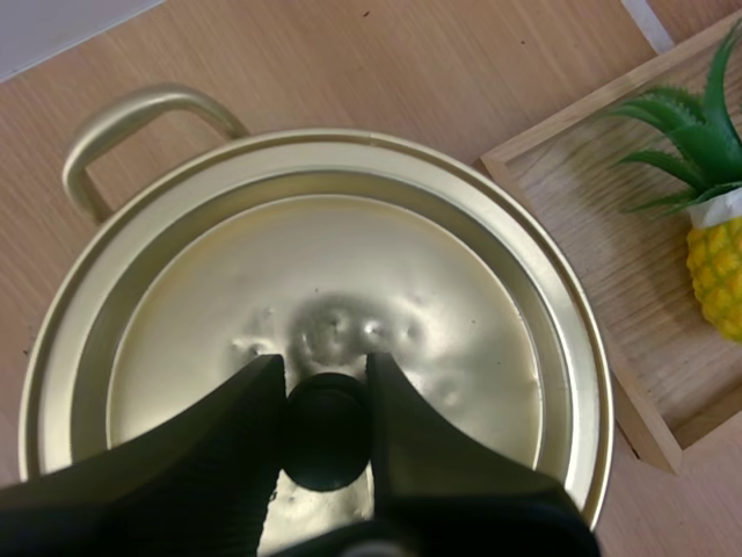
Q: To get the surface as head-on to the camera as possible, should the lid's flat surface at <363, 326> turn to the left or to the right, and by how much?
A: Turn it to the left by 1°
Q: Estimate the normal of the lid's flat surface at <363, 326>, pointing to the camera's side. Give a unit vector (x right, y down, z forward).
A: x=0.03, y=-0.06, z=-1.00
